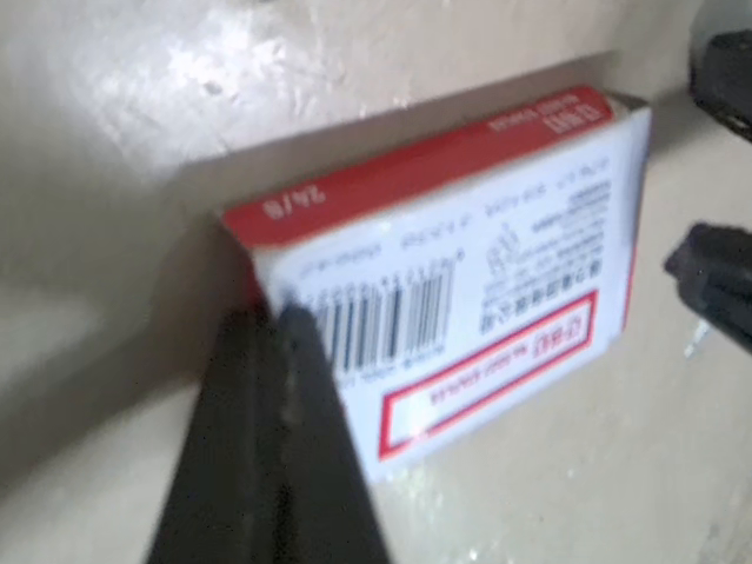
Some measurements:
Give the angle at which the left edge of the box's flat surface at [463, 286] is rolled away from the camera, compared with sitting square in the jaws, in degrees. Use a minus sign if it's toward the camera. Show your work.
Normal (right, down, forward): x=0.60, y=0.49, z=-0.63
Line between the fingertips: x=0.99, y=-0.04, z=0.14
Result: -29
